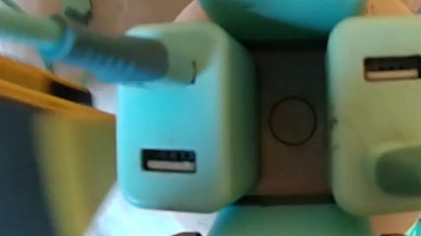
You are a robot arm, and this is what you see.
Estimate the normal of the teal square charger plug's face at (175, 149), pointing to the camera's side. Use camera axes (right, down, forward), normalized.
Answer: [-0.25, 0.01, -0.97]
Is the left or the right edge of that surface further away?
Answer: the left edge
